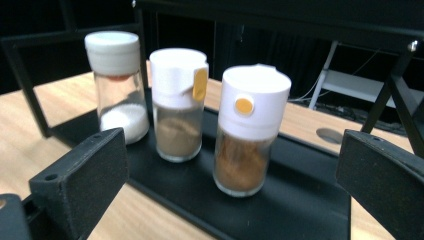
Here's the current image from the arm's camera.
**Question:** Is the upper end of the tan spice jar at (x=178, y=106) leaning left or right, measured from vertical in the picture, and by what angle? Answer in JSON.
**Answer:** {"direction": "none", "degrees": 0}

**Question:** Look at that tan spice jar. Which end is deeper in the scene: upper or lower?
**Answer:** lower

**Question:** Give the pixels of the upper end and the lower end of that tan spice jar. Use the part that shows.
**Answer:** (x=178, y=48) and (x=179, y=162)

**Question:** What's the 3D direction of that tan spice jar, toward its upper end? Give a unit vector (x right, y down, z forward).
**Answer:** [0.09, -0.80, -0.59]

